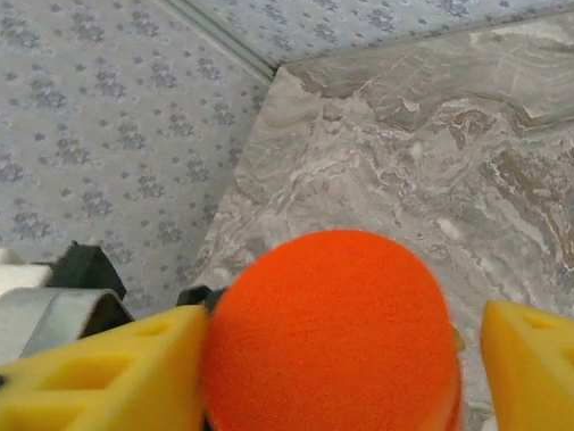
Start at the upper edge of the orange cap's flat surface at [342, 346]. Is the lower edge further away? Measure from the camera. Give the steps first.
Normal (right, down, forward): (-0.07, -0.58, -0.81)
Result: nope

